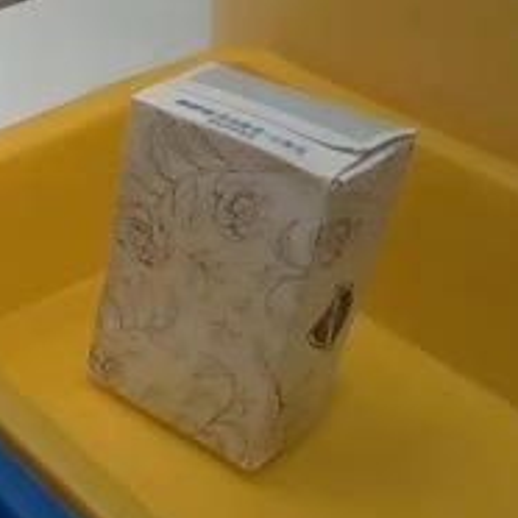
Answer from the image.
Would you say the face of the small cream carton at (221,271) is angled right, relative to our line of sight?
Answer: No.
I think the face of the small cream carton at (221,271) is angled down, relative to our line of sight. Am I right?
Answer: Yes.
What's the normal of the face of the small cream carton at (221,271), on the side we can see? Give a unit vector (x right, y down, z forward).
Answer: x=-0.54, y=0.36, z=-0.76
